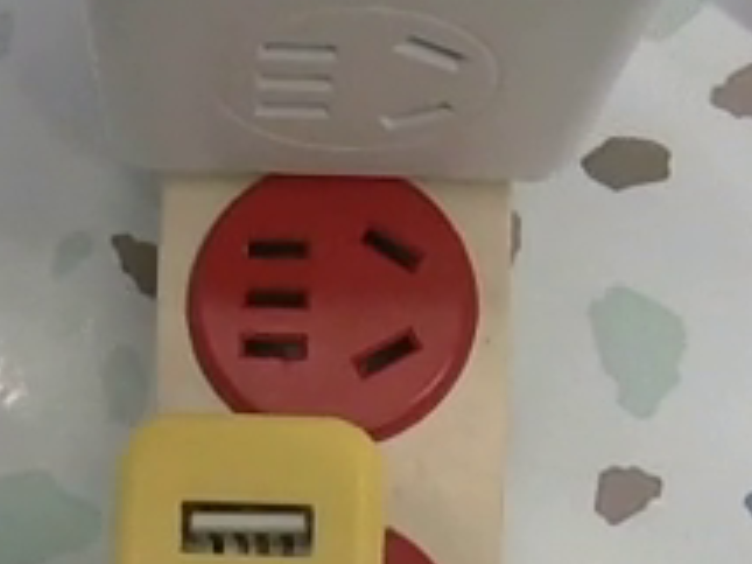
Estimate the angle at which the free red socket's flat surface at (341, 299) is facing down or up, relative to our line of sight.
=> up by 16°
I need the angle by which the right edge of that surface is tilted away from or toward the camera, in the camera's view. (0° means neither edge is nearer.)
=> away by 2°
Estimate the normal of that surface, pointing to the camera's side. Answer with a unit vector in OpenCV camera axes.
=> x=0.06, y=-0.29, z=-0.95
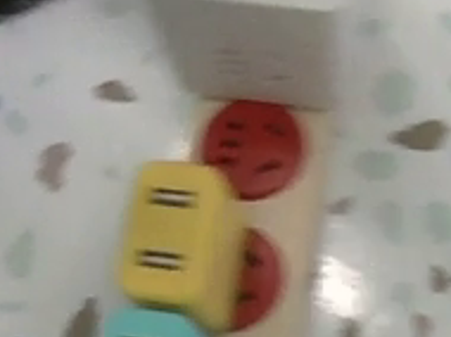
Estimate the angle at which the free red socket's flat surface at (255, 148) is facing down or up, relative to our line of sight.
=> up by 24°
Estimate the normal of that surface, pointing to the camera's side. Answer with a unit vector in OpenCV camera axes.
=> x=-0.15, y=-0.39, z=-0.91
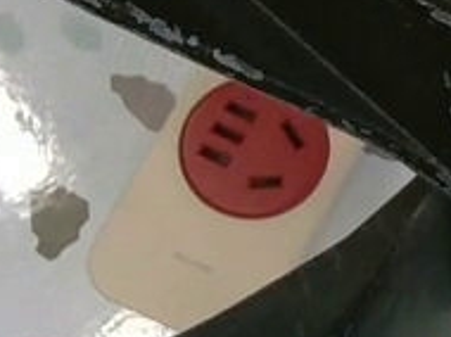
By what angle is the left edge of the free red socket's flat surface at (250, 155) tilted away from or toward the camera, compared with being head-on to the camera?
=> away by 5°
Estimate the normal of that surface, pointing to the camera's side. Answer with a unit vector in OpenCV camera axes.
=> x=-0.12, y=-0.05, z=-0.99
